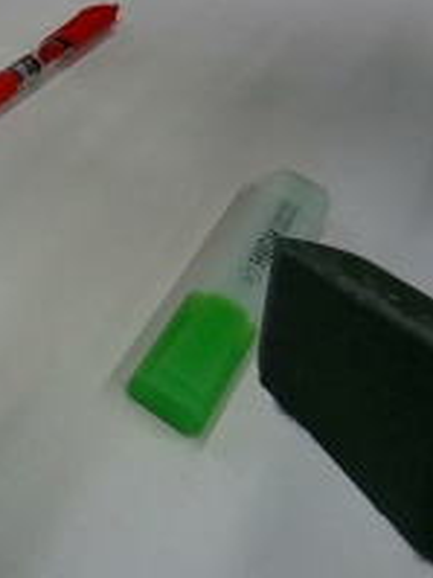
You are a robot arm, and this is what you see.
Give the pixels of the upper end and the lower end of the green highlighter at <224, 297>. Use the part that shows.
<285, 168> and <164, 422>

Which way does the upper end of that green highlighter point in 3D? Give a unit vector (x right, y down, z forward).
[0.30, -0.63, 0.72]

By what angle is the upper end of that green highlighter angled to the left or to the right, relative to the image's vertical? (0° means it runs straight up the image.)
25° to the right

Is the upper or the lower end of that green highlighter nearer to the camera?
the lower end

